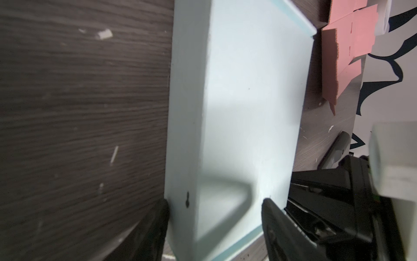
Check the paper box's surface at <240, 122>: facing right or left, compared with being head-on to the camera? Right
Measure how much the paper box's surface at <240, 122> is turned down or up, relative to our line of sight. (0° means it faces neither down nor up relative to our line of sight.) 12° down
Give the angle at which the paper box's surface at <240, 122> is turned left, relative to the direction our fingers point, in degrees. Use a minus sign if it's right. -37
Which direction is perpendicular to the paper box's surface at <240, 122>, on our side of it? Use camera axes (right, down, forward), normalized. [0.56, 0.18, -0.81]
